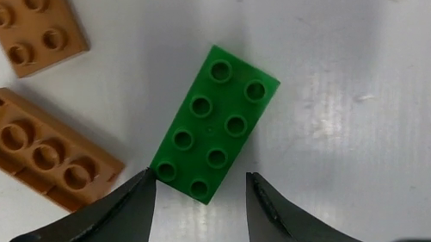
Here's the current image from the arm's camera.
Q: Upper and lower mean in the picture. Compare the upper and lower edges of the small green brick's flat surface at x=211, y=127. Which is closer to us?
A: upper
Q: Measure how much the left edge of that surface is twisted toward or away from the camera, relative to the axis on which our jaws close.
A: 2° away
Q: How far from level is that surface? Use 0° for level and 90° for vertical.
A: 5°
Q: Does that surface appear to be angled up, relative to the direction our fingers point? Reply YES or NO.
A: YES
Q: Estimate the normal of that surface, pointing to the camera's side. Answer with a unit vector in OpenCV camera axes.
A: [-0.04, 0.14, -0.99]
